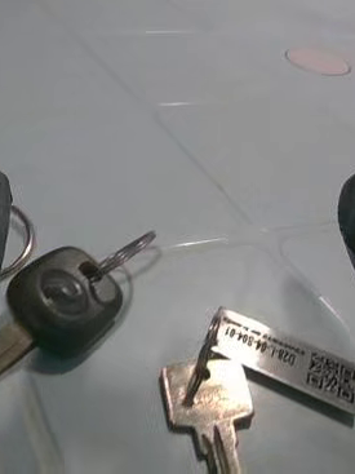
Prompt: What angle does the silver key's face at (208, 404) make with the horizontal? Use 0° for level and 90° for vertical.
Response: 3 deg

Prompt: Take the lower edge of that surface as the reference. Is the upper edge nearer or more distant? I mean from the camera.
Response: more distant

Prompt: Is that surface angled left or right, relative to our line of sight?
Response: right

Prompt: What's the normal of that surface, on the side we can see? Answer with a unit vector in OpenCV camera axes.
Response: [0.13, -0.71, -0.69]

